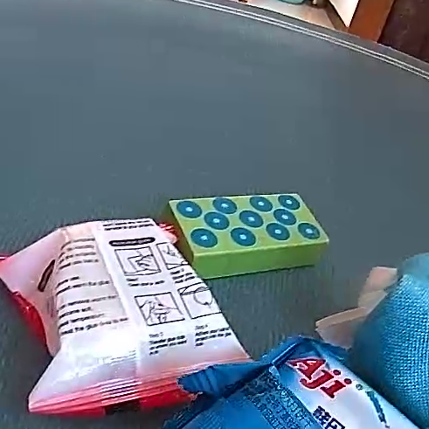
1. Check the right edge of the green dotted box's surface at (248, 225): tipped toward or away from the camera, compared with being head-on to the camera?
away
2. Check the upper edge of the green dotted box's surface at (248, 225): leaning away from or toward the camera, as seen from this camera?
away
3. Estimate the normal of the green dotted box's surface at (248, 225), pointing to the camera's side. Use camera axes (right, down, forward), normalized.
x=0.26, y=-0.73, z=-0.64
